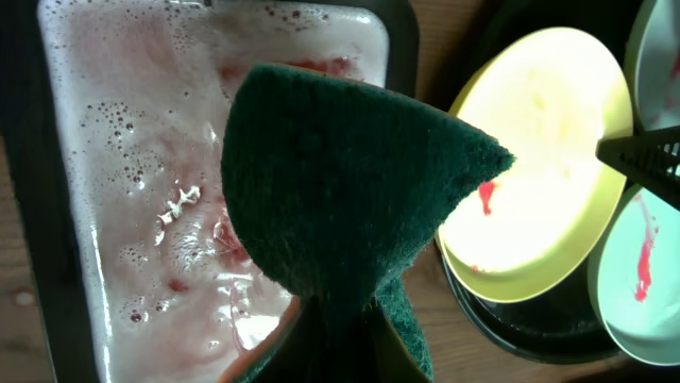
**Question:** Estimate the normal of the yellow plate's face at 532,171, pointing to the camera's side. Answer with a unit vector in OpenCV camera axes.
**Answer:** x=0.25, y=0.24, z=-0.94

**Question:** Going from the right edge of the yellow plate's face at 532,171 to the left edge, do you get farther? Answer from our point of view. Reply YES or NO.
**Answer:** NO

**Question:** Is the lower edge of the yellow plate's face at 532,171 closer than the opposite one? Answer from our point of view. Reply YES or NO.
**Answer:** NO

